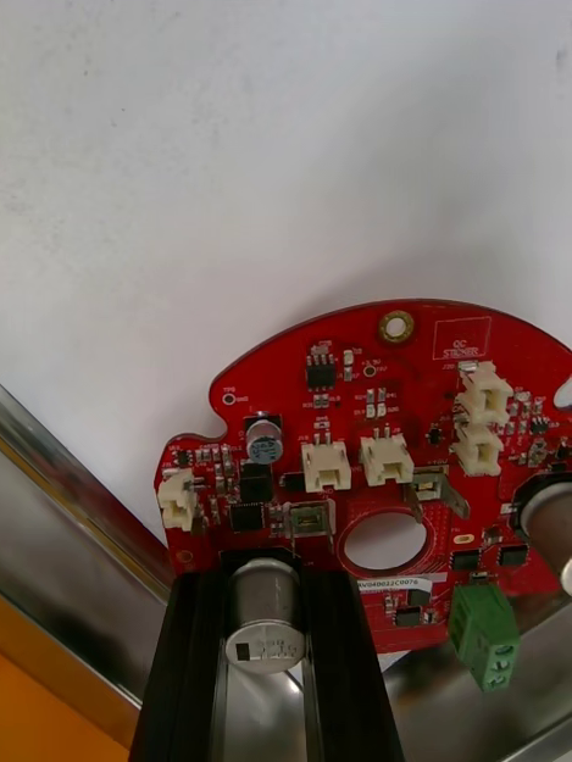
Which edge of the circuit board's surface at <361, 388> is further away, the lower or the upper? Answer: The lower edge
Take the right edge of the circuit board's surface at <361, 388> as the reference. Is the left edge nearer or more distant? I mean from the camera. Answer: Nearer
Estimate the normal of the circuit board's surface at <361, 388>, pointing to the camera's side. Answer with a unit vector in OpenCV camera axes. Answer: [0.07, 0.36, -0.93]
